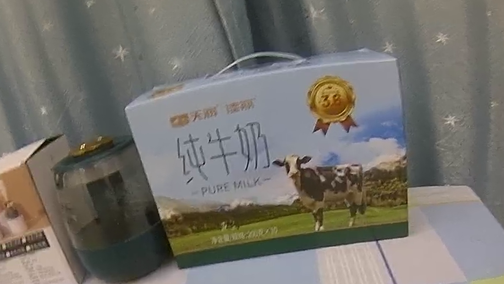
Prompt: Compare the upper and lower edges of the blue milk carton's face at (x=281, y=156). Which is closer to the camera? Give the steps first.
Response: Normal (right, down, forward): [-0.04, 0.25, -0.97]
Result: The upper edge.

